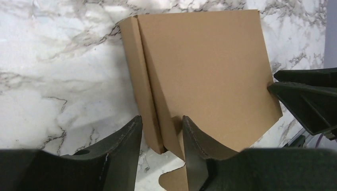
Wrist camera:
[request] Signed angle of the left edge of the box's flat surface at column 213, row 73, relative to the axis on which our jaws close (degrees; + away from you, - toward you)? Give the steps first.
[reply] Normal (right, down, forward): (0.53, -0.09, -0.84)
Line between the fingertips: (1.00, 0.00, 0.00)
Result: -32
